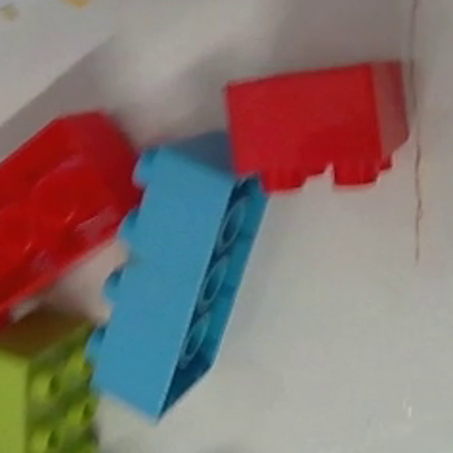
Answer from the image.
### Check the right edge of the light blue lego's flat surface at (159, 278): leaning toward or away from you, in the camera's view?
Toward

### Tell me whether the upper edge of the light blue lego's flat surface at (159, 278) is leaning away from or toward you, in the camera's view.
Toward

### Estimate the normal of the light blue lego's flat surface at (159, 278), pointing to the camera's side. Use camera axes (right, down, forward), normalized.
[-0.38, 0.24, -0.89]

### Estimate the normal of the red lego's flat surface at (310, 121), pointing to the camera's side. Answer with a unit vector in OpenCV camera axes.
[-0.38, 0.25, -0.89]

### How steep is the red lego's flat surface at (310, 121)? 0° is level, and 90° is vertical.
1°

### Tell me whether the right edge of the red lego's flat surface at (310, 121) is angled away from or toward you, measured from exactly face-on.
Toward

